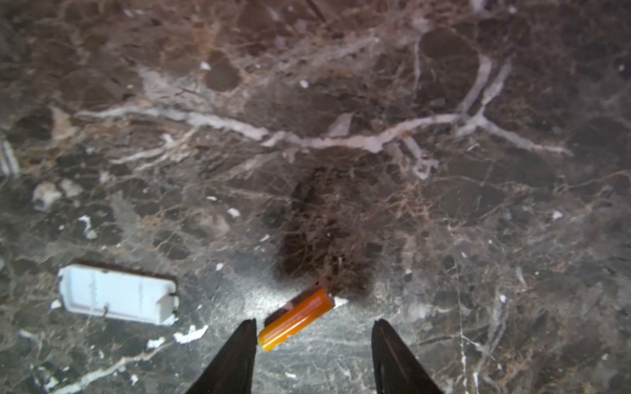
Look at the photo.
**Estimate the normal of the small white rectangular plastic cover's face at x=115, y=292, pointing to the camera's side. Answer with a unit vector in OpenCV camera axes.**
x=0.00, y=0.19, z=-0.98

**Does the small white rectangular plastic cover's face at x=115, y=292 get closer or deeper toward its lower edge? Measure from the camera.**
Deeper

